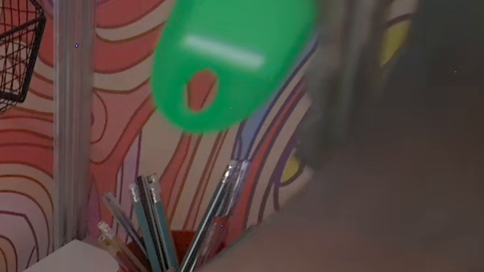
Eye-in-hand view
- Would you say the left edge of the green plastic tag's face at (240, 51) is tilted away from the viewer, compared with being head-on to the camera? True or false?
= True.
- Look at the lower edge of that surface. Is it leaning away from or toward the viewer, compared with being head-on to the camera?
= Away from the viewer.
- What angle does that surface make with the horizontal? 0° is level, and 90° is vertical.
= 84 degrees.
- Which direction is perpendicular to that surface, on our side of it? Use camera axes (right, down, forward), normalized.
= x=-0.50, y=0.19, z=-0.85
